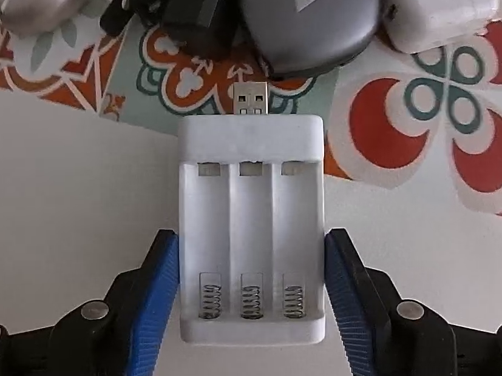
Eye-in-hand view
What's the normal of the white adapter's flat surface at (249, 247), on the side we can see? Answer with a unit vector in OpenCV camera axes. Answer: x=-0.02, y=-0.07, z=-1.00
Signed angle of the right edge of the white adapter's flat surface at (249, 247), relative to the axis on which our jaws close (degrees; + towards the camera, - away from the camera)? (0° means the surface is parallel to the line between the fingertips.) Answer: 1
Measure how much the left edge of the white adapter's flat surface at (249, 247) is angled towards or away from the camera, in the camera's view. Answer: away from the camera by 1°
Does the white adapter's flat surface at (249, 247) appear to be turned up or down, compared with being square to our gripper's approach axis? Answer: up
